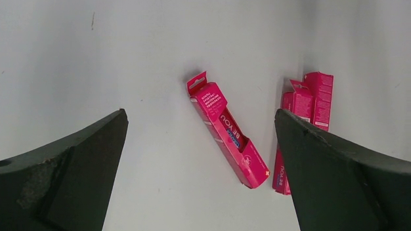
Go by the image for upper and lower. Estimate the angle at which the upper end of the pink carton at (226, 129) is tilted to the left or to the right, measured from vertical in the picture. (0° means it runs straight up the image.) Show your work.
Ends: upper (194, 77); lower (260, 185)
Result: 31 deg left
